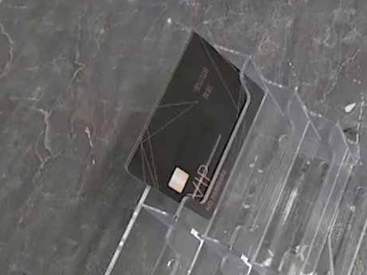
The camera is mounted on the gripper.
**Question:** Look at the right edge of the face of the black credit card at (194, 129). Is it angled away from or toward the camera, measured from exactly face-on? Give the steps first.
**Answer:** Normal (right, down, forward): [0.45, -0.11, -0.88]
Result: away

